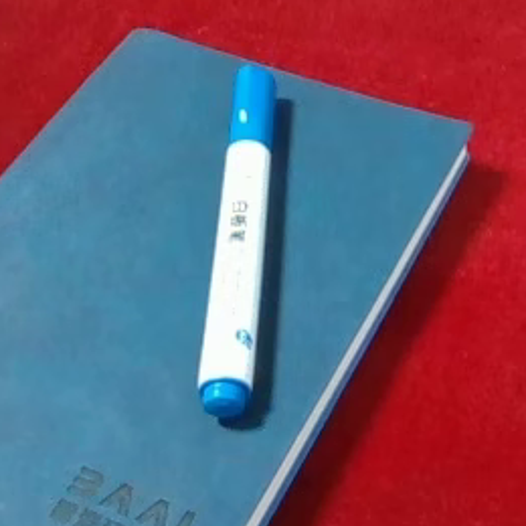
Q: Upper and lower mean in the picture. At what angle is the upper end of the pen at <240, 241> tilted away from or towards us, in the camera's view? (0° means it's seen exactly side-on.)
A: 39 degrees away.
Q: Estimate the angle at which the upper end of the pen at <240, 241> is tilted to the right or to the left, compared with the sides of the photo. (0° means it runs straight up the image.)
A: 6 degrees right.
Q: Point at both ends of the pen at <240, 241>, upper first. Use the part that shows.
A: <259, 66> and <220, 417>
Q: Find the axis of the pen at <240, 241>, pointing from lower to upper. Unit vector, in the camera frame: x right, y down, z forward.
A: x=0.07, y=-0.79, z=0.61
